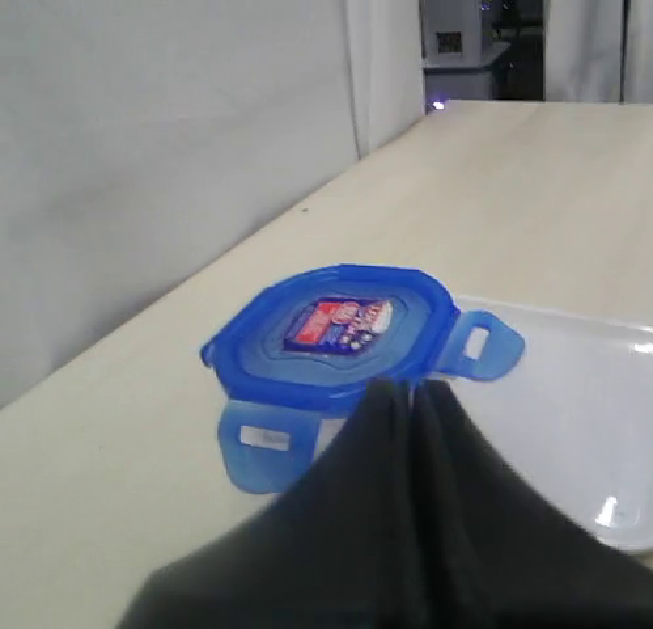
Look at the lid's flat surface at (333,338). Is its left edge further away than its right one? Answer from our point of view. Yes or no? yes
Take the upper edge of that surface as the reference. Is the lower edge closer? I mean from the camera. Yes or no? yes
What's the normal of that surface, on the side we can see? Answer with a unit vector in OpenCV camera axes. (-0.18, -0.83, -0.52)
